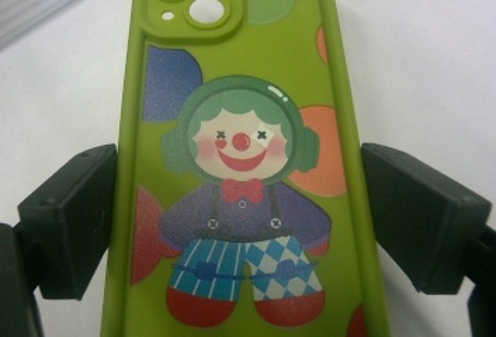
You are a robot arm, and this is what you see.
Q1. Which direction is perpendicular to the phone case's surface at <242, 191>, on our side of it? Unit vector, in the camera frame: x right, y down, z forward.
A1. [0.09, -0.31, -0.95]

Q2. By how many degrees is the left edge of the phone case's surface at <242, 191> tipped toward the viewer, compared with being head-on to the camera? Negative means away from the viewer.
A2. 5

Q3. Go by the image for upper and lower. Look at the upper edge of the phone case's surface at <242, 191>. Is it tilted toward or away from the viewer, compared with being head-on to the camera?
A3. away from the viewer

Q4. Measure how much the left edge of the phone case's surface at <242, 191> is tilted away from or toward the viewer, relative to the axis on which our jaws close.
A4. 1° away from the viewer

